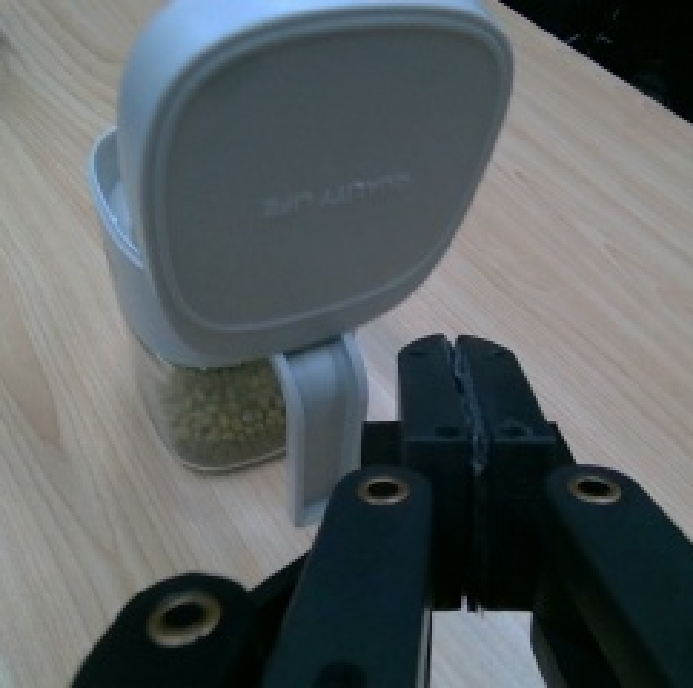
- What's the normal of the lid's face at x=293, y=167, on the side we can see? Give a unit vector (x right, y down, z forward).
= [0.44, 0.76, -0.48]
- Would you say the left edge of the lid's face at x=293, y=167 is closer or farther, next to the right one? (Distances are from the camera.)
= closer
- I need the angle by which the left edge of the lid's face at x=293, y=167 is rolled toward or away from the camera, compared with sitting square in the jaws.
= toward by 28 deg
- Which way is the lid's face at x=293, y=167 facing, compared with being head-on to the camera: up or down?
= down
